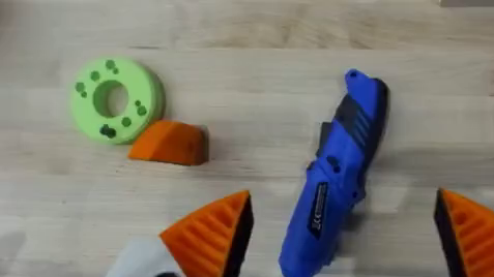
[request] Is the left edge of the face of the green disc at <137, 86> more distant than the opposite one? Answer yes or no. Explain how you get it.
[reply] Normal (right, down, forward): (-0.30, -0.12, -0.95)
Result: yes
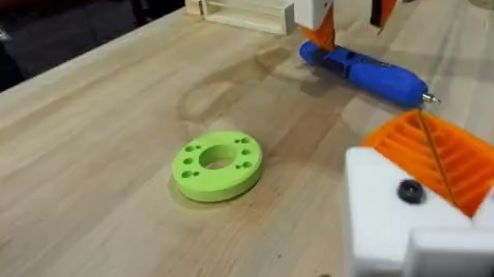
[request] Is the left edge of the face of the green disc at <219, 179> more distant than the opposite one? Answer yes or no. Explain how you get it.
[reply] Normal (right, down, forward): (-0.12, -0.76, -0.63)
Result: yes
